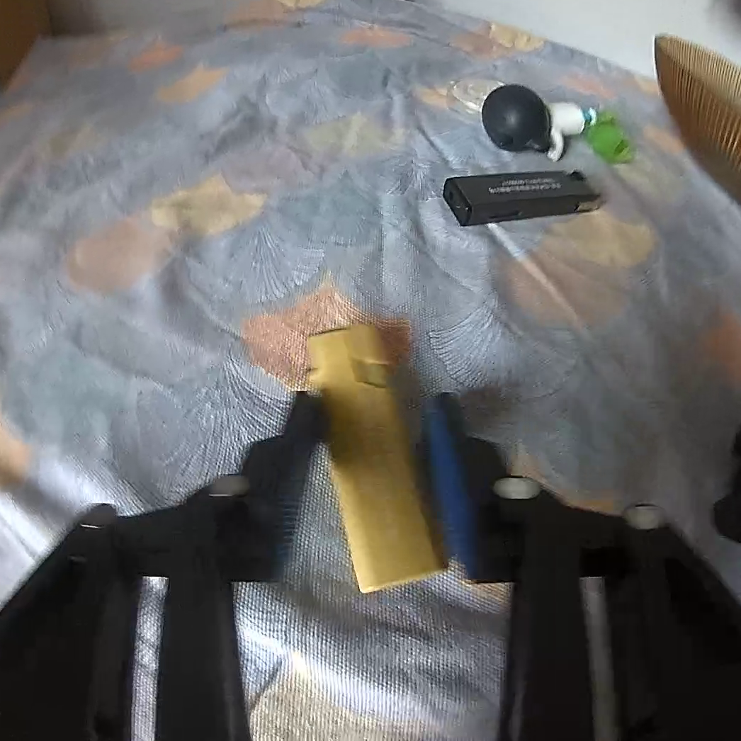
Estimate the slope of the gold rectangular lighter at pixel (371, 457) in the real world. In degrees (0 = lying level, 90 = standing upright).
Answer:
4 degrees.
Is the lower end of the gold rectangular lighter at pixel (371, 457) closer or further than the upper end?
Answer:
Closer.
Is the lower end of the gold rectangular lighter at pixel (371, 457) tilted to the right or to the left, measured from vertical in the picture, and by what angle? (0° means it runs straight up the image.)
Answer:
14 degrees right.
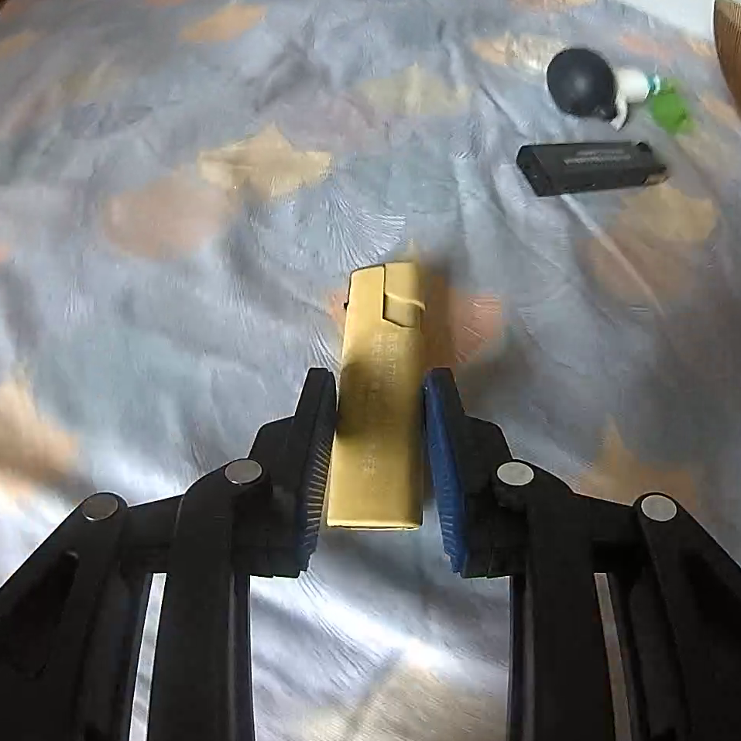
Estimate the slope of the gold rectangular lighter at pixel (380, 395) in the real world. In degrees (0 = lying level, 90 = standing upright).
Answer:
8 degrees.
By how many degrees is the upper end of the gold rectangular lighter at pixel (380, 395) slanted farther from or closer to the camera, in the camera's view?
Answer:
32 degrees farther.
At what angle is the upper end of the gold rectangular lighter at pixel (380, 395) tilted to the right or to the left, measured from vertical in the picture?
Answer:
4 degrees right.
